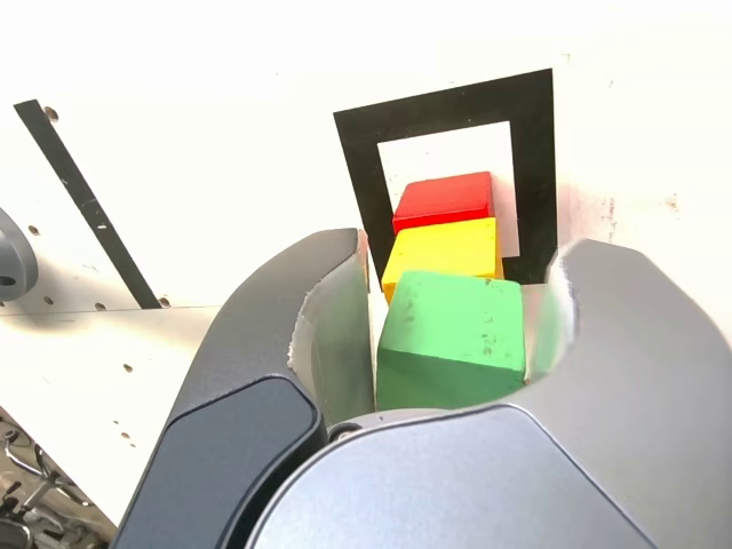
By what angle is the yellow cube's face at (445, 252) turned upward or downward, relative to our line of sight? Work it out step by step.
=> Normal (right, down, forward): x=-0.25, y=-0.79, z=-0.56
Result: 56° up
